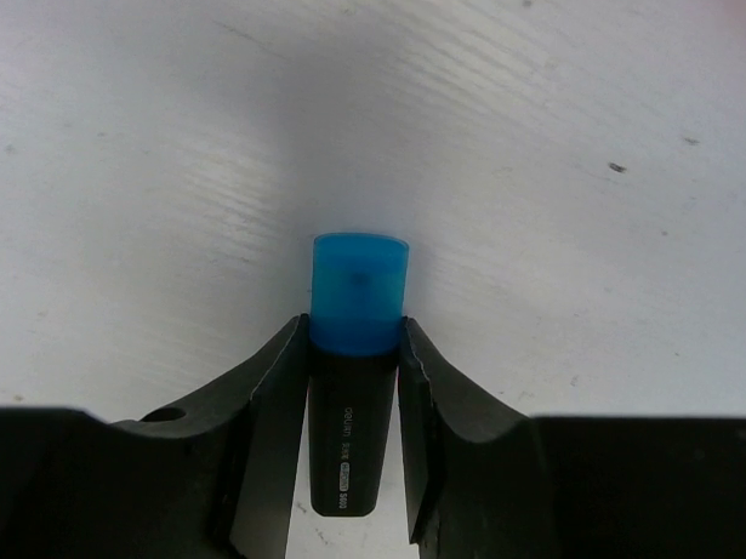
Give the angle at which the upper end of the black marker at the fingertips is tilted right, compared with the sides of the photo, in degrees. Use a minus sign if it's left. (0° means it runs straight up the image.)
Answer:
5
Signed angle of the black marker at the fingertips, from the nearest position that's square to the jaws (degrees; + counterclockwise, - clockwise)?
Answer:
-5
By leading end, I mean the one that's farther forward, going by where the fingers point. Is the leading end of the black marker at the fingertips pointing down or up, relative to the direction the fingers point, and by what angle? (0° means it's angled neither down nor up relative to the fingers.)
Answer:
Up by 60°.
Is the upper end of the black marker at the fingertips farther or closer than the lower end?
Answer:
Closer.
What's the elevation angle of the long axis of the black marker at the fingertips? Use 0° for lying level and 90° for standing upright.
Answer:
4°.
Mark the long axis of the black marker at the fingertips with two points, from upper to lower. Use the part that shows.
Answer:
(365, 234) and (342, 516)
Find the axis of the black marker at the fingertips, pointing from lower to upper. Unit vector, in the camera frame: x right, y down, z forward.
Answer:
x=0.08, y=-0.93, z=-0.36
